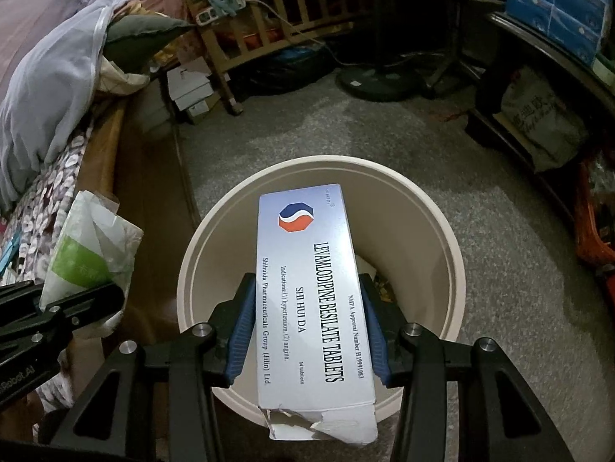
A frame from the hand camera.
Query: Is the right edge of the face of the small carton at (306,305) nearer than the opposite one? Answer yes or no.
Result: Yes
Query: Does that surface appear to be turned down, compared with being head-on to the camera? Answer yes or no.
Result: No
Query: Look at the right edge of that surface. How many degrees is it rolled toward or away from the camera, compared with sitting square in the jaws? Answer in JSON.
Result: {"direction": "toward", "degrees": 13}
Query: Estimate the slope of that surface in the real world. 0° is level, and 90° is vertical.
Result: 7 degrees
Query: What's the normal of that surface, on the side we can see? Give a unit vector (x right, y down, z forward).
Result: (-0.20, -0.54, -0.81)
